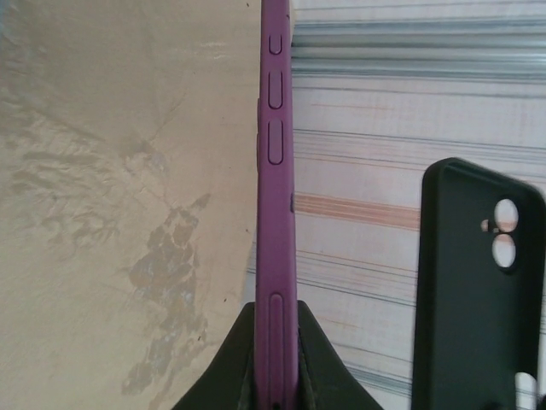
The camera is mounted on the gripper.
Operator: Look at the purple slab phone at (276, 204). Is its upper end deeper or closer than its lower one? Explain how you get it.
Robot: Ends: upper (276, 0); lower (277, 409)
Axis, lower to upper (right, down, forward): [0.00, -0.97, 0.25]
Result: deeper
